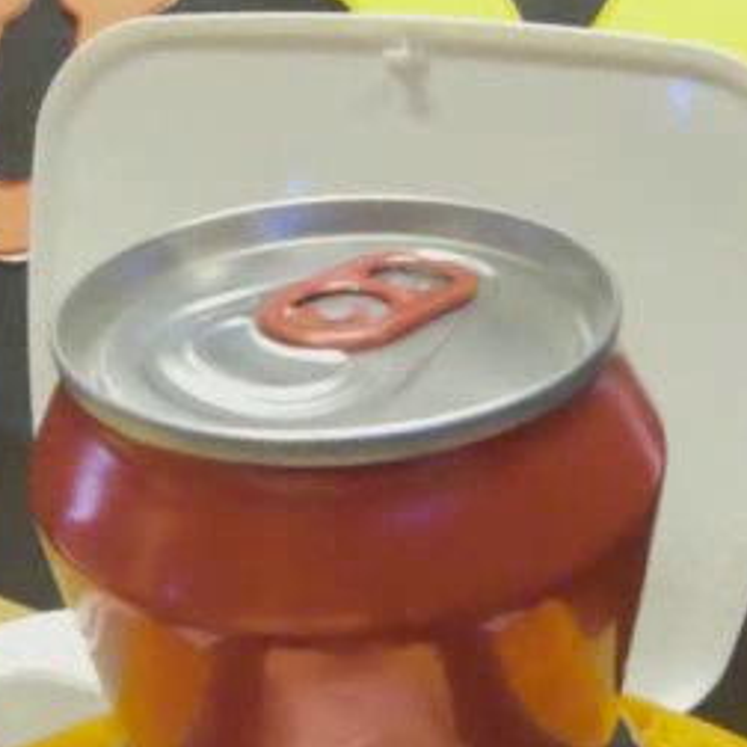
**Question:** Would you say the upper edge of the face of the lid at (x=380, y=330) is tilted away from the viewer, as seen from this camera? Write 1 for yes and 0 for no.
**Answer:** 1

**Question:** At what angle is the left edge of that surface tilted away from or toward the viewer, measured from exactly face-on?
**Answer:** away from the viewer by 5 degrees

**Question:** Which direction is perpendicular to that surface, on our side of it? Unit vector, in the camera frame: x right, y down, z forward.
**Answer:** x=-0.05, y=-0.78, z=-0.63

